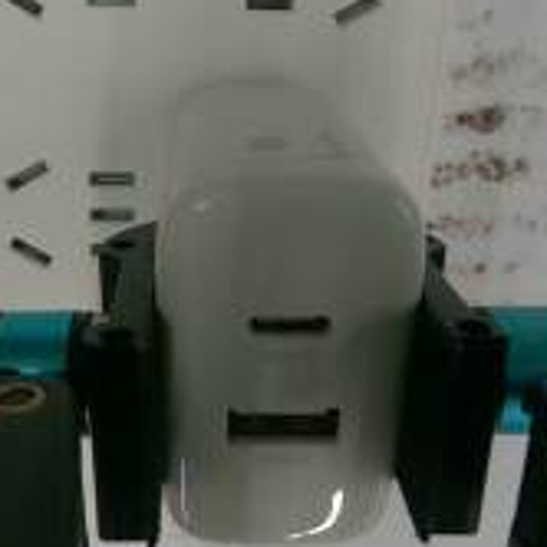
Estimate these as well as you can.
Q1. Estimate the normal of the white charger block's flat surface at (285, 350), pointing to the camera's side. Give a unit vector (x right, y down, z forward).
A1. (0.16, 0.37, -0.92)

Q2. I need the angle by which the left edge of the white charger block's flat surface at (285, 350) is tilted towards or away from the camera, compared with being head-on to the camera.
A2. 11 deg towards the camera

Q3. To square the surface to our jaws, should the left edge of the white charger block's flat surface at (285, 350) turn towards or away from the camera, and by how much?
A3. turn it 3 deg away from the camera

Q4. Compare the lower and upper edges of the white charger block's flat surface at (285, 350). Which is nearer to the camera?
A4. the upper edge

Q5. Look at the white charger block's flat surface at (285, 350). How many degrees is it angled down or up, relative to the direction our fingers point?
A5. 2 deg down

